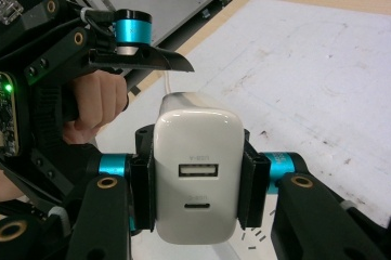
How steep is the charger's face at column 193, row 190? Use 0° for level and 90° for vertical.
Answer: 60°
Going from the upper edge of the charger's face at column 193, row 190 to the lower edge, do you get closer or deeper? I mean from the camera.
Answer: deeper
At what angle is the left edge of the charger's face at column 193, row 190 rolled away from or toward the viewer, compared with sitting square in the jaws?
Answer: 0°
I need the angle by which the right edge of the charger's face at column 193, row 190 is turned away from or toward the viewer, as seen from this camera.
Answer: 7° away from the viewer
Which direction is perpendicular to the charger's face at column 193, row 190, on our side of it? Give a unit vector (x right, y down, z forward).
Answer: (0.13, 0.24, -0.96)
